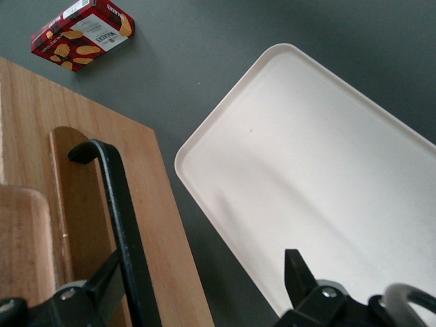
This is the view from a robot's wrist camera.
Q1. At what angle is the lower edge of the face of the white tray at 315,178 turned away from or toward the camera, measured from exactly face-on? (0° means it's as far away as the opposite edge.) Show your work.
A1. Normal (right, down, forward): [-0.46, -0.17, -0.87]
Result: Toward the camera by 7 degrees

